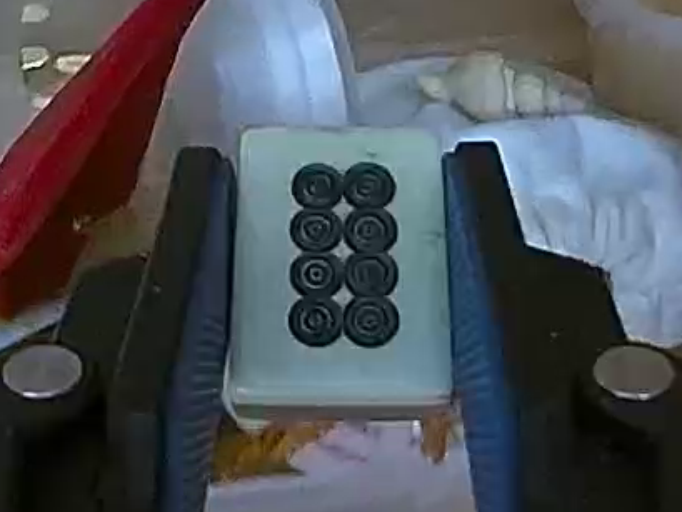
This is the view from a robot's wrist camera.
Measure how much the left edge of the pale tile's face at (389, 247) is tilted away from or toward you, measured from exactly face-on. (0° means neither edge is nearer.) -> Toward me by 6°.
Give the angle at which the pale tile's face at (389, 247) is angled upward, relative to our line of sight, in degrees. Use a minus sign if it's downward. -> 19
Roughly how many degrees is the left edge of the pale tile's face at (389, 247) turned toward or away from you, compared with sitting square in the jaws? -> Toward me by 3°.
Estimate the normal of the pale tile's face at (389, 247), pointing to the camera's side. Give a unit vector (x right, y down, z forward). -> x=0.06, y=-0.32, z=-0.95
